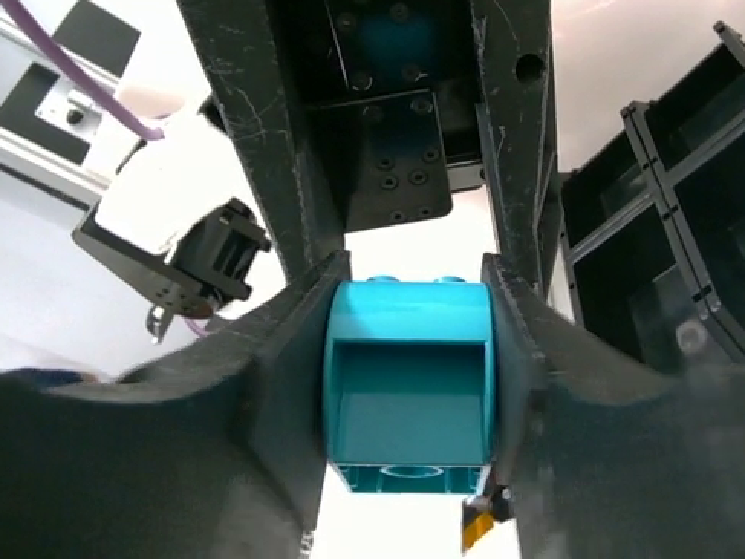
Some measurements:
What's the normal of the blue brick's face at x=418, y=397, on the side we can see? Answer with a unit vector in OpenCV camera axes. [-0.15, -0.22, -0.96]
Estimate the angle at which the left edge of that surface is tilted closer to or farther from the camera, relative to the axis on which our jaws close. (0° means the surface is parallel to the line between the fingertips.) 2 degrees farther from the camera
